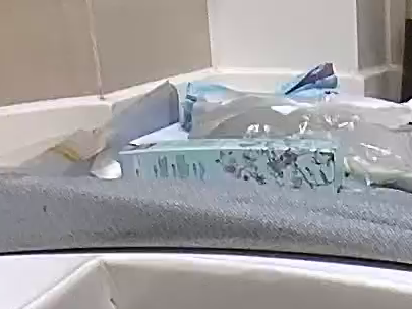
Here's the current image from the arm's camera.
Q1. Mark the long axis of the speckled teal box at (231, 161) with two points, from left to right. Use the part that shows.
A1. (118, 163) and (344, 166)

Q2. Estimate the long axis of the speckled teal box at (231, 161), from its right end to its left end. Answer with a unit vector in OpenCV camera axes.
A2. [-0.96, 0.01, 0.28]

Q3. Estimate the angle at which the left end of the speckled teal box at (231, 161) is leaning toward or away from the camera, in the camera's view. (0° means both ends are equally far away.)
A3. 15° away.

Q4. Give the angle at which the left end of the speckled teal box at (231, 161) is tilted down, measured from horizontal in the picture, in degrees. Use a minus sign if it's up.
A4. -1

